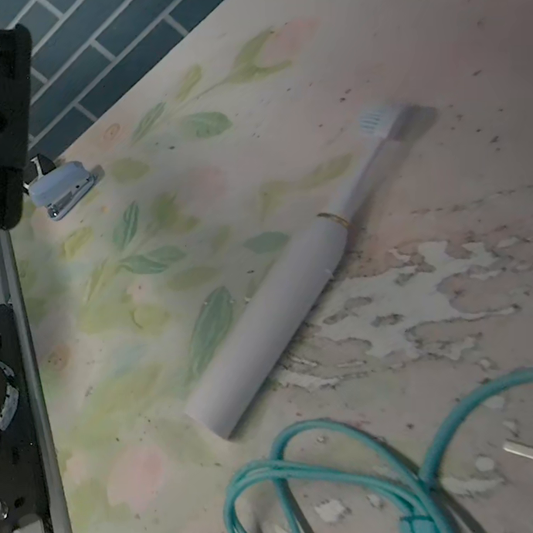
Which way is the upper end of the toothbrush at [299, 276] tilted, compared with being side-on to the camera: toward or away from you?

Away.

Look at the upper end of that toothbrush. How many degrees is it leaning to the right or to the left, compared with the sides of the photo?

32° right.

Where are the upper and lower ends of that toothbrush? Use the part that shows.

[407, 106] and [204, 426]

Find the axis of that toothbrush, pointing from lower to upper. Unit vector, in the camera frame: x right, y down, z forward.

[0.46, -0.83, 0.32]

